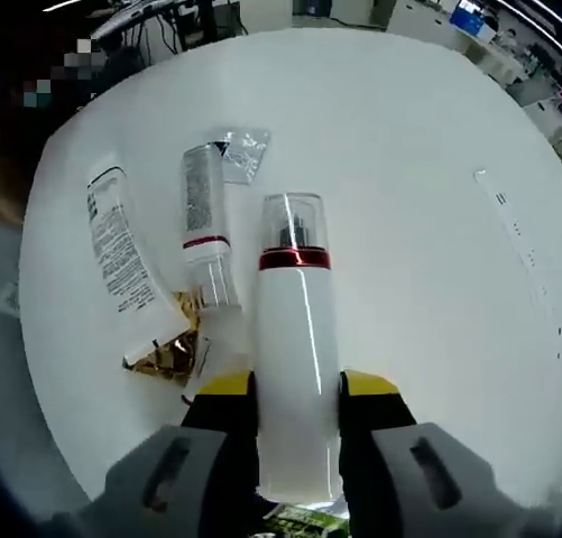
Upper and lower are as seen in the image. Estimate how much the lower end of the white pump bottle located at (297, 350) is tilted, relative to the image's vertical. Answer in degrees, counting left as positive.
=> 0
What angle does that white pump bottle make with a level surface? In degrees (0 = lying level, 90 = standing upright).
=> 8°
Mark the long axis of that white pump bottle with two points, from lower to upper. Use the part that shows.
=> (298, 504) and (297, 192)
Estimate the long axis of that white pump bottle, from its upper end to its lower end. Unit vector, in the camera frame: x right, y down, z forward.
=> x=-0.03, y=0.92, z=-0.39
